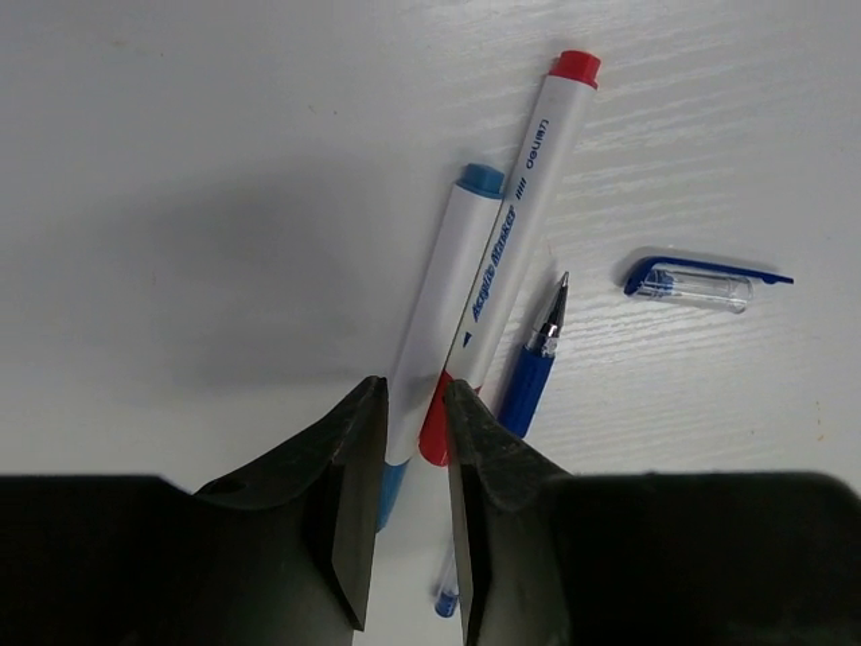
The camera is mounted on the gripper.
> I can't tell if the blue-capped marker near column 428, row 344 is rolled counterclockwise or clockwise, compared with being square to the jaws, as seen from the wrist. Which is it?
CW
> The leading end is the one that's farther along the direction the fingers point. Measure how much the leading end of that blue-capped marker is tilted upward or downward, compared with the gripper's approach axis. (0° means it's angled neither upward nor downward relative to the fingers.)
61° up
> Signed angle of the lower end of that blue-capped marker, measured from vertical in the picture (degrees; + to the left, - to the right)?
16
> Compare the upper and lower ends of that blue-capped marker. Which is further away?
Lower
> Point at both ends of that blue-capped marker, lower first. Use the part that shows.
column 374, row 528 and column 482, row 164
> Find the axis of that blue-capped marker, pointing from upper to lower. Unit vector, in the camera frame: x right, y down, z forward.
x=-0.26, y=0.90, z=0.35
